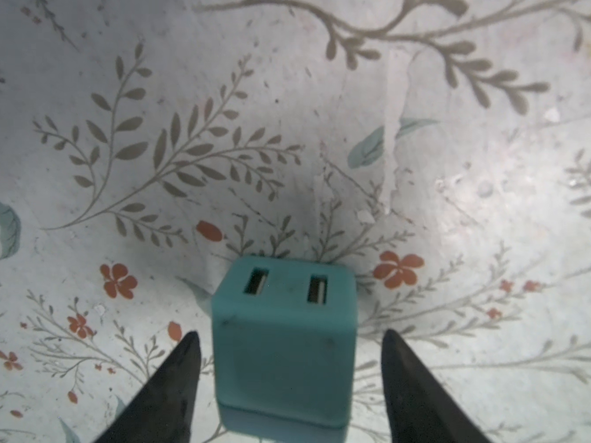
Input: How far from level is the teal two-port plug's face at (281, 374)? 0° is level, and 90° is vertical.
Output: 8°.
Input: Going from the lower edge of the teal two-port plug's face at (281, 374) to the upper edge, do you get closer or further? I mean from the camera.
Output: Closer.
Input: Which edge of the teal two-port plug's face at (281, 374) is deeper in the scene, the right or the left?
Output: Left.
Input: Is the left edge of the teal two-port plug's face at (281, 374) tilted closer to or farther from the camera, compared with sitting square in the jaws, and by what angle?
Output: Farther by 12°.
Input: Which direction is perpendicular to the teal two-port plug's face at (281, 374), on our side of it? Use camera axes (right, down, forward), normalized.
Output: (-0.17, 0.35, -0.92)
